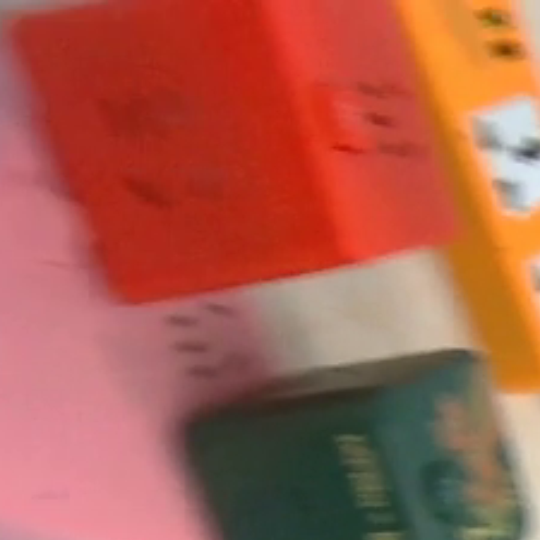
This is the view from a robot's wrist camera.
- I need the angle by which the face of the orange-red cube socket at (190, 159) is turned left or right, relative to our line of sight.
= 34 degrees left
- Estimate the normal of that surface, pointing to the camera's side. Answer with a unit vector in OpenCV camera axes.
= (-0.51, 0.16, -0.85)
